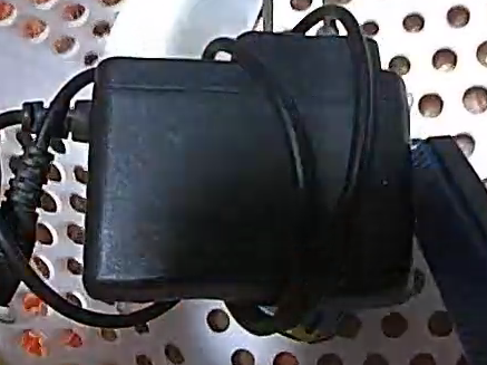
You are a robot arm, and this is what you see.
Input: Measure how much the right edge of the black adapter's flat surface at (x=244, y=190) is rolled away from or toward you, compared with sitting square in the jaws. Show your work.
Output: Normal (right, down, forward): x=-0.02, y=-0.01, z=-1.00
Line between the fingertips: x=1.00, y=-0.01, z=0.08
Result: 6 deg toward
